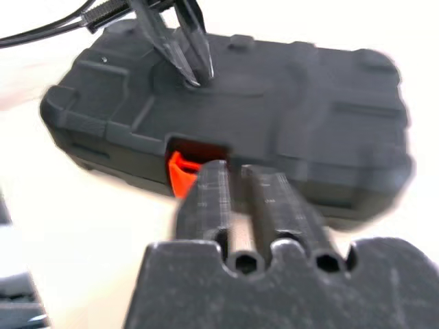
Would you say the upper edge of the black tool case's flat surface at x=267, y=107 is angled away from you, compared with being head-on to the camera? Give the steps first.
Normal (right, down, forward): (-0.03, -0.56, -0.83)
Result: yes
